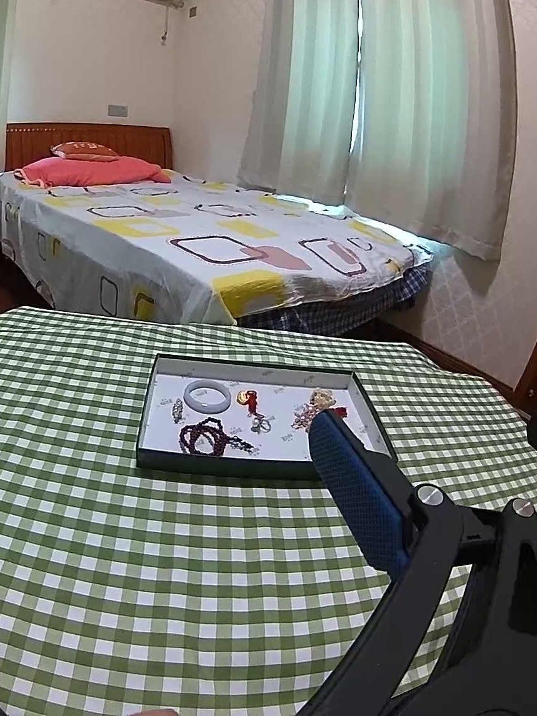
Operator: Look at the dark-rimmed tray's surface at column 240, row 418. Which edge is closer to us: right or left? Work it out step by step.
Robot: Normal (right, down, forward): [0.21, -0.84, -0.51]
Result: left
